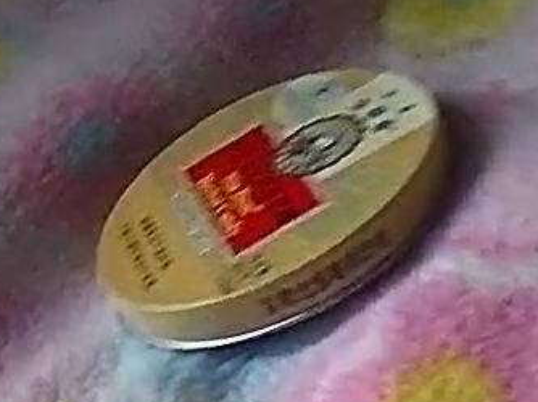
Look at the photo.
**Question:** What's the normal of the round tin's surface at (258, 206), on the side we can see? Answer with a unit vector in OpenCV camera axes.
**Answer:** x=-0.42, y=-0.74, z=-0.53

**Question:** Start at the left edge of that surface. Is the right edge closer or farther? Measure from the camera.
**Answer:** Closer.

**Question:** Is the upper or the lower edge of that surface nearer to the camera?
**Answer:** The lower edge.

